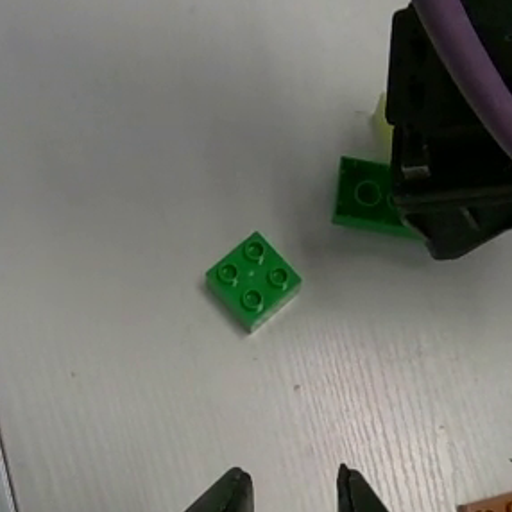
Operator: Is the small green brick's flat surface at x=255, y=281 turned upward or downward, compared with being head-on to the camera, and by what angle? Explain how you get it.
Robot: Normal (right, down, forward): [0.00, -0.26, -0.97]
Result: Upward by 13°
